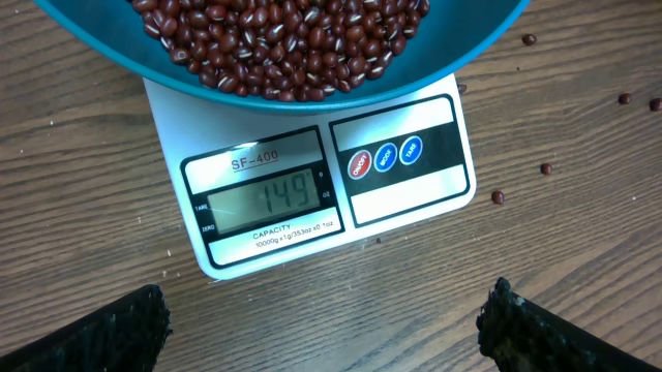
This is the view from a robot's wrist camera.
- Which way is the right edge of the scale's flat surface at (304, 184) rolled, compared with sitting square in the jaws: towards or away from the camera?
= away
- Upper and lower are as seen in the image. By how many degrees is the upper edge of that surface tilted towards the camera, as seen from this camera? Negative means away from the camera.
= 4
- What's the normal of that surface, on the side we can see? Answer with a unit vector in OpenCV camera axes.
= x=0.17, y=0.08, z=-0.98
